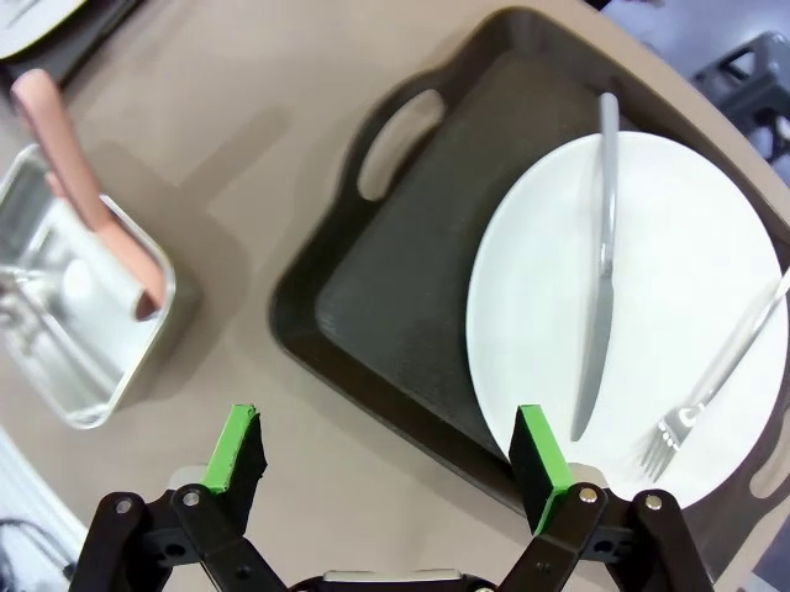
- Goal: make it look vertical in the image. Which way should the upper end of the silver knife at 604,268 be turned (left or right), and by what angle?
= turn it 5° left
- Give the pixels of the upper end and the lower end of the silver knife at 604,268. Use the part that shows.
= 609,93 and 579,441
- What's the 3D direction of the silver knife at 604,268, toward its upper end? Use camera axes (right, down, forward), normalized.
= (0.11, -0.99, -0.01)
